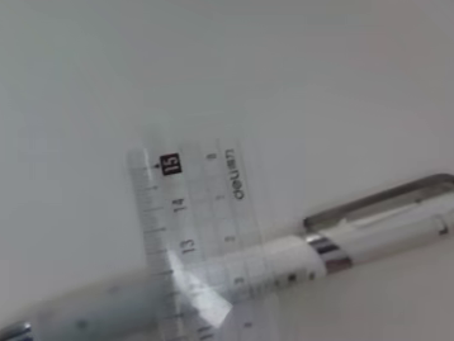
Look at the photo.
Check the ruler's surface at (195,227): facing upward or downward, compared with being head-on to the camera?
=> Upward.
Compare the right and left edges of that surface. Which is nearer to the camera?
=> The left edge.
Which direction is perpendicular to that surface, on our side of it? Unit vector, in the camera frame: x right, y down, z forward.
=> (0.22, -0.21, -0.95)
